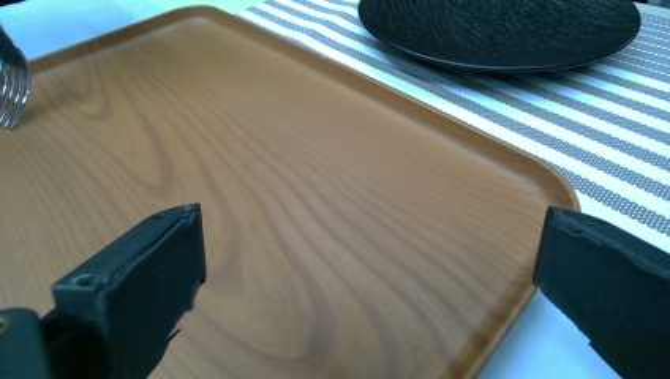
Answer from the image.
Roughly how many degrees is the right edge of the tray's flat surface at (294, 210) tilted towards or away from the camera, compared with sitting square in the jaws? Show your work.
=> Normal (right, down, forward): (-0.07, -0.65, -0.75)
Line between the fingertips: (1.00, 0.01, 0.01)
Result: towards the camera by 4°
